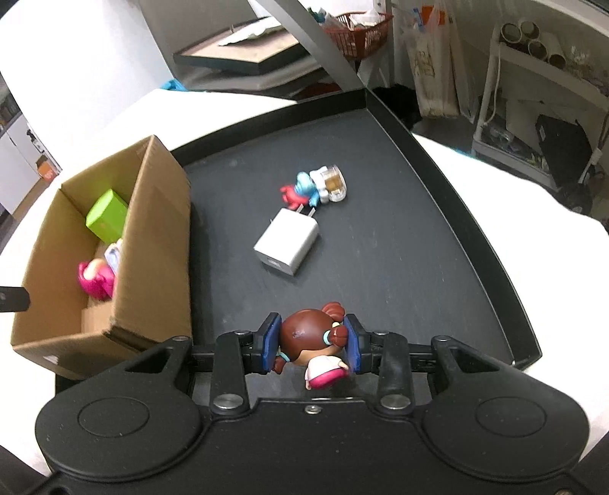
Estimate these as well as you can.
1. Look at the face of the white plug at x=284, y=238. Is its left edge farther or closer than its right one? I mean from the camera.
farther
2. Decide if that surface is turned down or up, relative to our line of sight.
up
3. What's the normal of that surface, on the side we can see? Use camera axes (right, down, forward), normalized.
x=-0.17, y=-0.51, z=-0.84
